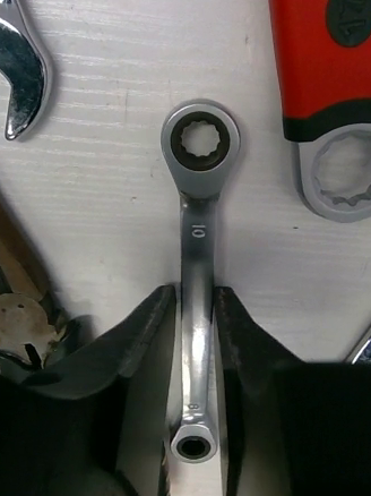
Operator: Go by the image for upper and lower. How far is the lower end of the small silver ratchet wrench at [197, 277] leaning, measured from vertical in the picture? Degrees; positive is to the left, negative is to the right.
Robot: 1
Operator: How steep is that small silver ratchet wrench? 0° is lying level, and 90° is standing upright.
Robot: 2°
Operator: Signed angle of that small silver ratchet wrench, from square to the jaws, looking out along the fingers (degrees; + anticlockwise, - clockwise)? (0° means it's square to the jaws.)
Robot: -1
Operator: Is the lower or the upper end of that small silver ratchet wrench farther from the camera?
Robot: the lower end
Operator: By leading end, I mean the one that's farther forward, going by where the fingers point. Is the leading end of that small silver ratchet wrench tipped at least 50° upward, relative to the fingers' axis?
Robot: yes
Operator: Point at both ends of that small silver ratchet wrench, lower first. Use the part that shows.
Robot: [195, 462] and [200, 101]
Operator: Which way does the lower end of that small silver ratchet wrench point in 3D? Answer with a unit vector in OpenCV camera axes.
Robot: [0.00, 0.91, 0.42]
